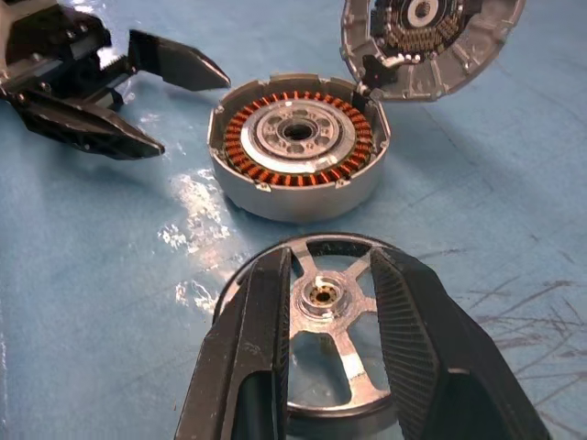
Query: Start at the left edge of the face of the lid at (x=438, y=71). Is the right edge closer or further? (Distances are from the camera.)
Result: Closer
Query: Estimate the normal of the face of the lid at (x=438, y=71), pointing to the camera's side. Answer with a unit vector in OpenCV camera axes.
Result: x=-0.62, y=-0.02, z=-0.78
